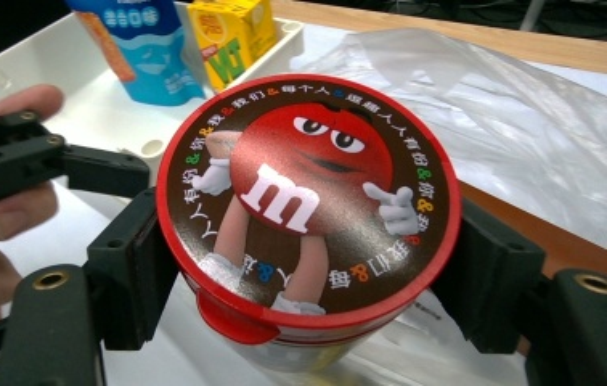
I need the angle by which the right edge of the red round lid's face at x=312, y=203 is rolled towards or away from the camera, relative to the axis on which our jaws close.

0°

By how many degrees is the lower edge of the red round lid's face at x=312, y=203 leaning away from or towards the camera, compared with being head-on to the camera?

Towards by 29°

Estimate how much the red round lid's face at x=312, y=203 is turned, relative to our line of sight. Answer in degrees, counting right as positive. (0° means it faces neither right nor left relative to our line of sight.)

8

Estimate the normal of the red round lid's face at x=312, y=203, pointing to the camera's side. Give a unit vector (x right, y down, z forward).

(0.09, -0.50, -0.86)

